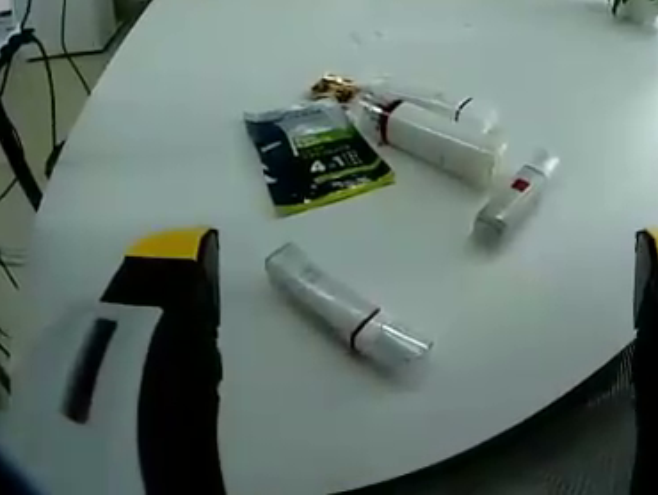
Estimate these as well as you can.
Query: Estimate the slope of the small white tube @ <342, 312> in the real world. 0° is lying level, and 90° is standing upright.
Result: 1 degree
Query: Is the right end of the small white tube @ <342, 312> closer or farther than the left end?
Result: closer
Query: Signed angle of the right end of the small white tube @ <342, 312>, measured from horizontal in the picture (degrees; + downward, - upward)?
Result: 37
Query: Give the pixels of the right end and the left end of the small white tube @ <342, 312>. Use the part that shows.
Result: <419, 363> and <271, 252>
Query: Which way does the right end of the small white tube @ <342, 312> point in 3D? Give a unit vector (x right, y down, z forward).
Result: (0.72, 0.55, -0.42)
